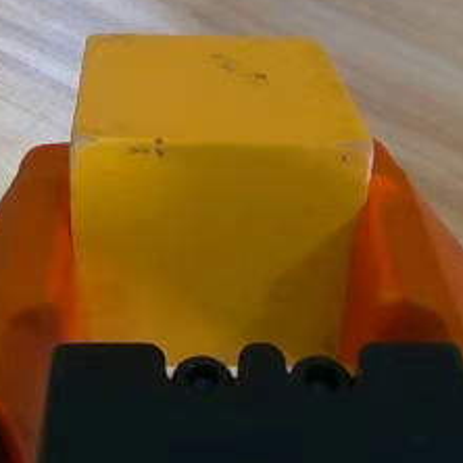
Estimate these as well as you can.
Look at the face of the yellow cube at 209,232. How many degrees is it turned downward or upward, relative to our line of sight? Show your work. Normal (right, down, forward): (0.08, 0.52, -0.85)
Result: 32° downward
